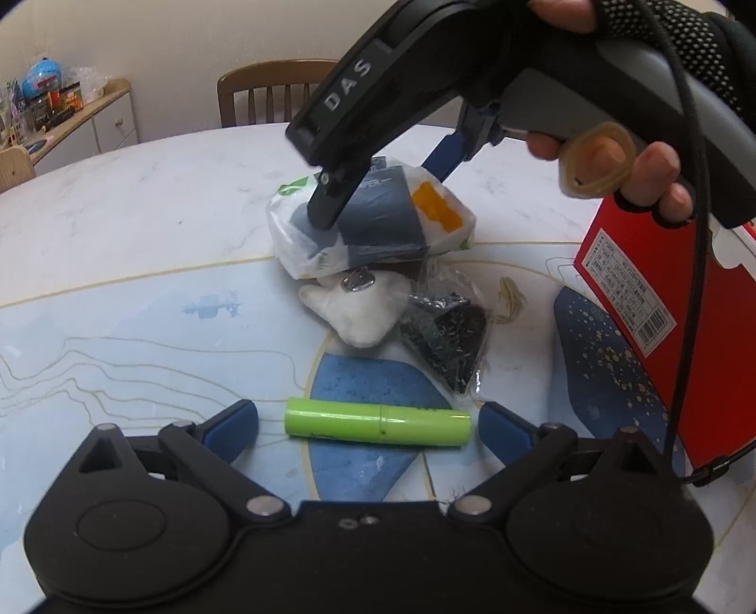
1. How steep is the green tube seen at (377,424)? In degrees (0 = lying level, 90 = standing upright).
1°
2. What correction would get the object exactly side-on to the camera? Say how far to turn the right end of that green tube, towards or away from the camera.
turn it 4° towards the camera
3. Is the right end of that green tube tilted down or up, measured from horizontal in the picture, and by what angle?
4° down
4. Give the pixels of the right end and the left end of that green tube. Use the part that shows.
(470,429) and (284,415)
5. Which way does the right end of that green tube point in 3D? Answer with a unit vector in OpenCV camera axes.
(1.00, 0.09, 0.03)
